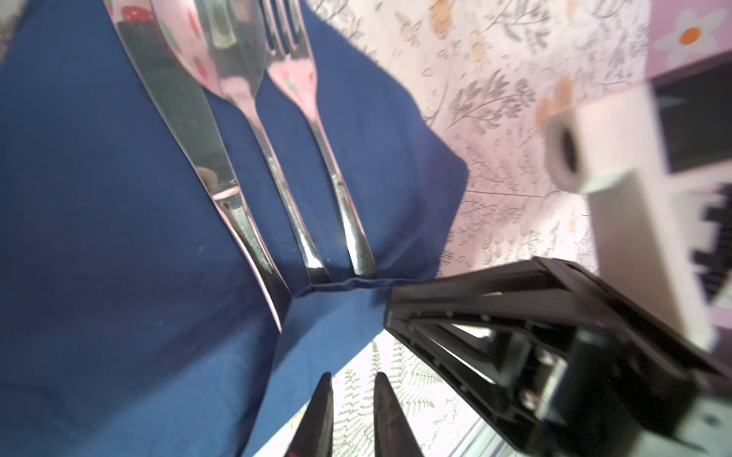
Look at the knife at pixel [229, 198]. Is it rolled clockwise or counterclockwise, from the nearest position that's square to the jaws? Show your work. Ends: upper [136, 18]; lower [293, 324]
Axis, lower to upper (right, down, forward): (-0.30, -0.88, -0.35)
Fingers: (-0.05, -0.41, 0.91)
Result: counterclockwise
